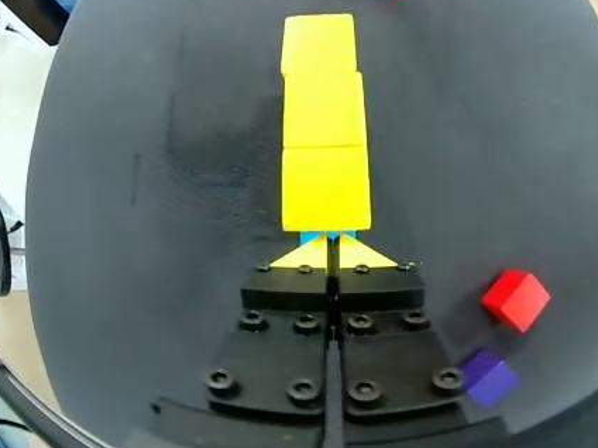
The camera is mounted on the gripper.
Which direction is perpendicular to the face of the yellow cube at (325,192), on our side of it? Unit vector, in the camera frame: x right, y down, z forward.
[-0.13, 0.01, -0.99]

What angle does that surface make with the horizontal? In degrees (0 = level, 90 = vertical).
1°

